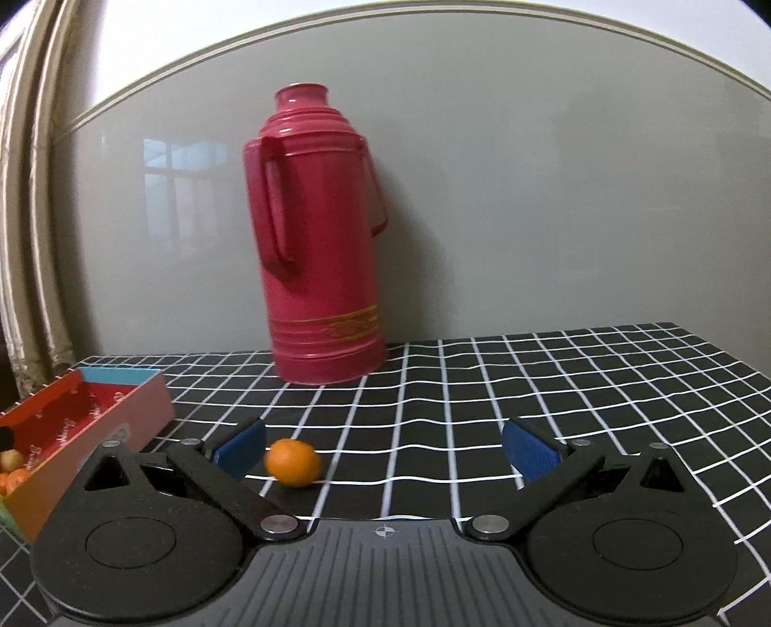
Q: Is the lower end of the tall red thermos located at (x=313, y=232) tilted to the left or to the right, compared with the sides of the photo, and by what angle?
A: Right by 5 deg.
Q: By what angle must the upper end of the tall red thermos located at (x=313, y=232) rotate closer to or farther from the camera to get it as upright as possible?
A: 0 deg.
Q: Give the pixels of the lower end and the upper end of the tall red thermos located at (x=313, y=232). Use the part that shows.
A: (x=329, y=384) and (x=304, y=82)
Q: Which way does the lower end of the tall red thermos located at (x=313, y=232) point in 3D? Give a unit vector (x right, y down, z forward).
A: x=0.06, y=0.96, z=0.26
